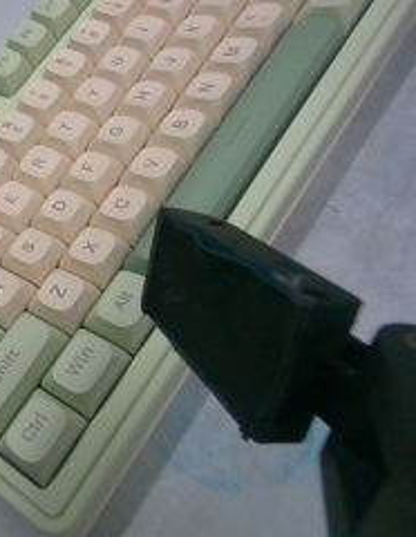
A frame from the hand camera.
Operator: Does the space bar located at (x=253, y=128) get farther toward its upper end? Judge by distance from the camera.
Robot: Yes.
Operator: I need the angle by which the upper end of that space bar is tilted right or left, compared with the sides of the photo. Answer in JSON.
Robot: {"direction": "right", "degrees": 34}
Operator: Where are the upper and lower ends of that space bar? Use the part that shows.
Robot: (x=330, y=16) and (x=192, y=218)
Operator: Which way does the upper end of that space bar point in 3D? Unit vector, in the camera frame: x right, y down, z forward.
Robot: [0.45, -0.77, 0.46]
